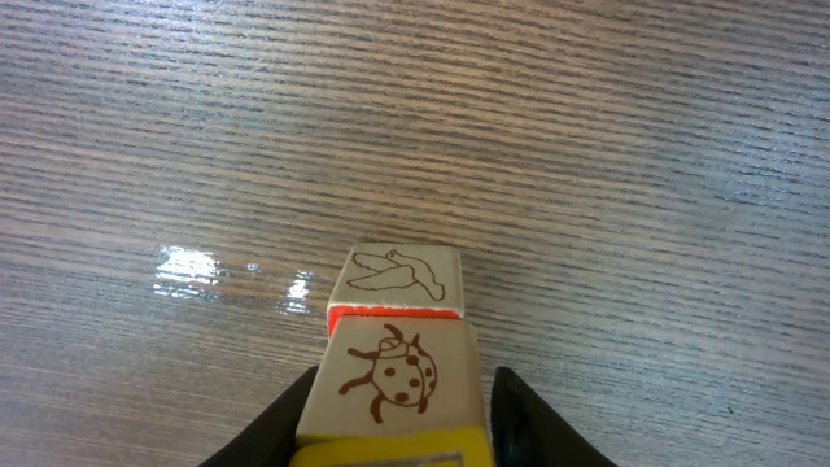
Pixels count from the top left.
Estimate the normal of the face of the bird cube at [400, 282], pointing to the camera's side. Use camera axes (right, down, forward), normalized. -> (0.05, -0.89, -0.44)
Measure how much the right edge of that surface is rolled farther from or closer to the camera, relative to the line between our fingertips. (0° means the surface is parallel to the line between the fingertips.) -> 2° farther
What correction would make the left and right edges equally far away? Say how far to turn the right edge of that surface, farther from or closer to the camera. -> turn it 3° closer to the camera
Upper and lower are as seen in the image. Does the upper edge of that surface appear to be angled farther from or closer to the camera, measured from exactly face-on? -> farther
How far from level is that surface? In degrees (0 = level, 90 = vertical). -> 89°
